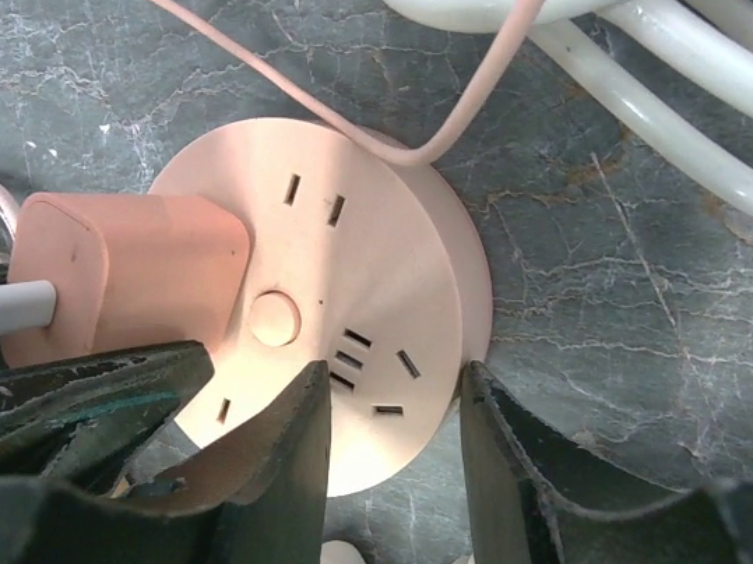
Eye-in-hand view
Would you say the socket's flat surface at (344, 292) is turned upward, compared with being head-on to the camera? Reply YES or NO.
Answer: NO
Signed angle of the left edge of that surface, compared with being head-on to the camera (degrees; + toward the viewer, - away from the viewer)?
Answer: -27
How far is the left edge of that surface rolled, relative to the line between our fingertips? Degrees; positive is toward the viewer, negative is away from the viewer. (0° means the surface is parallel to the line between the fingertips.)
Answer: -21
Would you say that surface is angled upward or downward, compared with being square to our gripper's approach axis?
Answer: up
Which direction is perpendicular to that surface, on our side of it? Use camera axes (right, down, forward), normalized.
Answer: x=-0.39, y=0.16, z=-0.90
